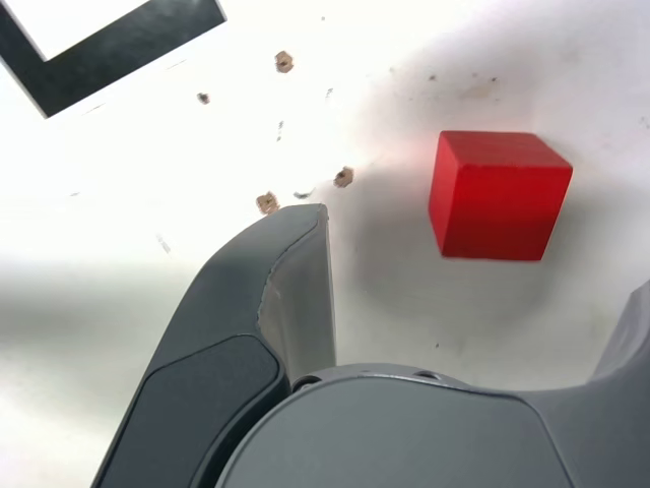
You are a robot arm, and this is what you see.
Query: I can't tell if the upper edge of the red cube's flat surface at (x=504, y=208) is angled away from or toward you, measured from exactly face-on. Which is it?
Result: toward
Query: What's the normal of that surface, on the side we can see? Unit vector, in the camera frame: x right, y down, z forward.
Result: [-0.08, 0.50, -0.86]
